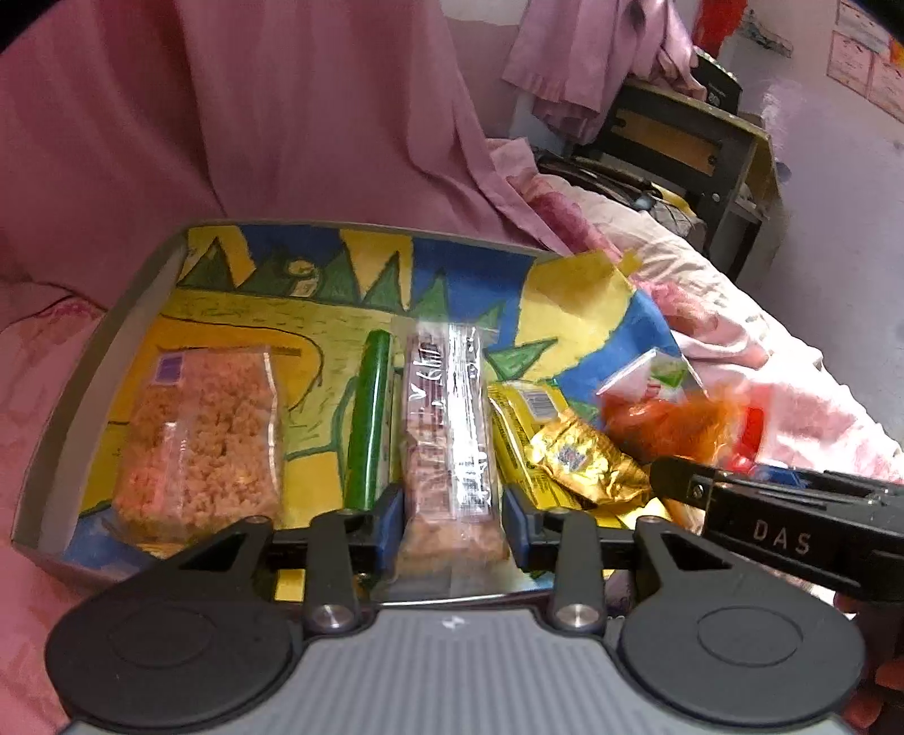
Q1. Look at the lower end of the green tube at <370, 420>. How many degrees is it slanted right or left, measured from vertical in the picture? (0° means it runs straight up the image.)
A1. left by 5°

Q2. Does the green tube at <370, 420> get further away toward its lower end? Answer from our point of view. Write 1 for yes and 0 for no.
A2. 0

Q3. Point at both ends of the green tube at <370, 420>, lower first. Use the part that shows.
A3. <364, 510> and <379, 330>

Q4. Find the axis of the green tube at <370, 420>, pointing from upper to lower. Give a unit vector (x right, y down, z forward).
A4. x=0.05, y=0.71, z=-0.71

